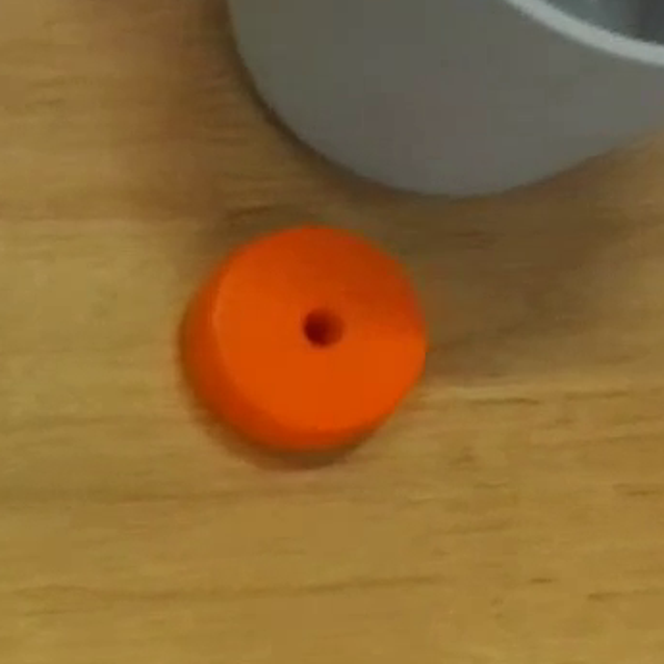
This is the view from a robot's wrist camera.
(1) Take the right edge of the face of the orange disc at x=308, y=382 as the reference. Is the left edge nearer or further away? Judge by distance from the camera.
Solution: Nearer
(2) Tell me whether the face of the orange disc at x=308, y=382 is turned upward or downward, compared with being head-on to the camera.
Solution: Up
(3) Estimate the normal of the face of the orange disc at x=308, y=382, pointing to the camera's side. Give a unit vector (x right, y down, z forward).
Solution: [0.46, -0.33, -0.82]
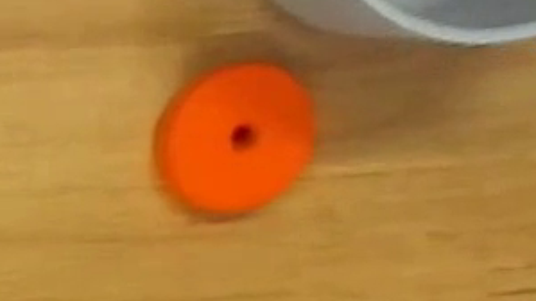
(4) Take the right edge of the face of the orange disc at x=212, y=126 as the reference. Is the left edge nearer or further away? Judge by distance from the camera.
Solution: Nearer
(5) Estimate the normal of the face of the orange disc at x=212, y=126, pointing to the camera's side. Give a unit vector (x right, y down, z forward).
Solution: [0.39, 0.02, -0.92]
